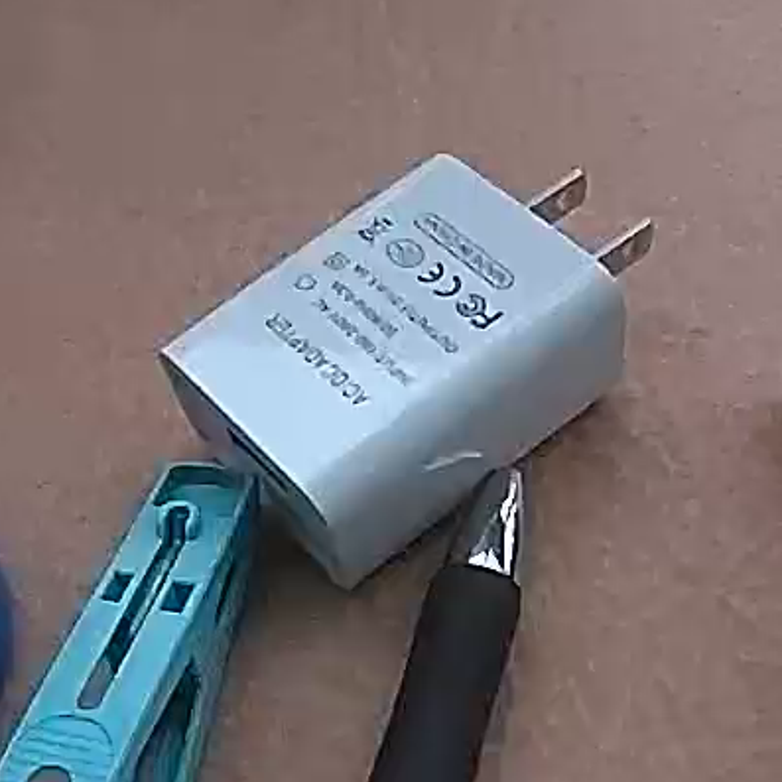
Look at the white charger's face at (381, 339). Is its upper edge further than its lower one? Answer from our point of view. yes
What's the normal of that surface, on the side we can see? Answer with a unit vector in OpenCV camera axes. x=-0.12, y=-0.57, z=-0.81
